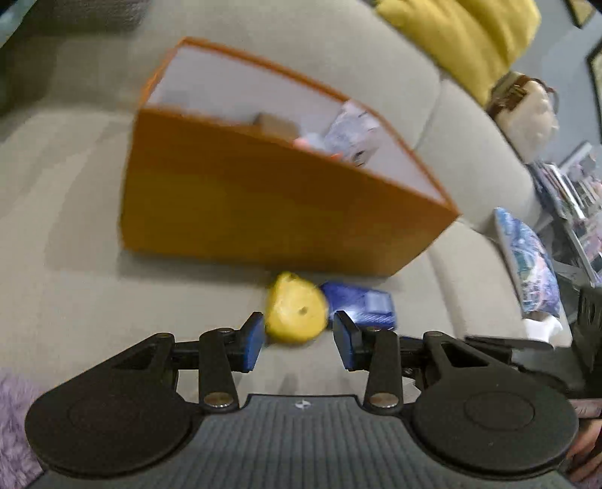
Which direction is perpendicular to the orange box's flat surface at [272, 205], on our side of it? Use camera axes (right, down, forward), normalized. x=0.23, y=0.81, z=-0.54
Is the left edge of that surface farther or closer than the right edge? closer
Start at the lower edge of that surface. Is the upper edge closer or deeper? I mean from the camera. closer
